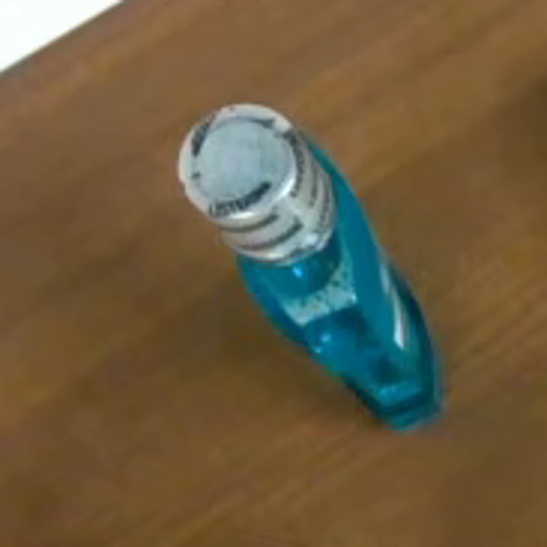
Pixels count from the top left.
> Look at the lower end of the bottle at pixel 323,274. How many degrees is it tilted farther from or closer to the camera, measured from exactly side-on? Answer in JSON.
{"direction": "farther", "degrees": 54}
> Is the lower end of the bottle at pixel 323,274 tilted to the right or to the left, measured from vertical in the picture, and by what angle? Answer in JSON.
{"direction": "right", "degrees": 36}
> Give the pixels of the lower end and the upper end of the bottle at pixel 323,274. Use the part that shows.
428,419 and 209,116
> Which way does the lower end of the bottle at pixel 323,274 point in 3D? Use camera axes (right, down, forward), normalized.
x=0.39, y=0.51, z=0.77
